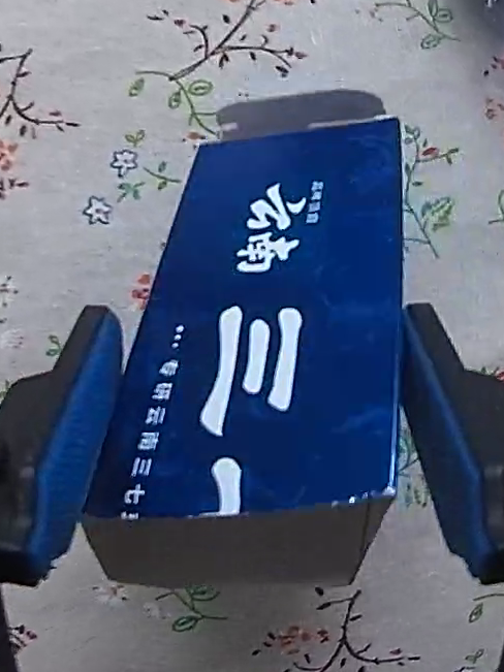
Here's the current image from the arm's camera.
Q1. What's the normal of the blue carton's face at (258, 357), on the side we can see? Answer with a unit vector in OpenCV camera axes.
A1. [-0.19, -0.63, -0.76]

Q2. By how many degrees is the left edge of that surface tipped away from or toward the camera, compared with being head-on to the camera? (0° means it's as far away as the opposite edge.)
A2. 13° away

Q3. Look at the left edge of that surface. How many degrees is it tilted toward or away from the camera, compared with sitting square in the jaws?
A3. 12° away

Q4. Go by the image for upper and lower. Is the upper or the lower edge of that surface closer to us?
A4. Lower

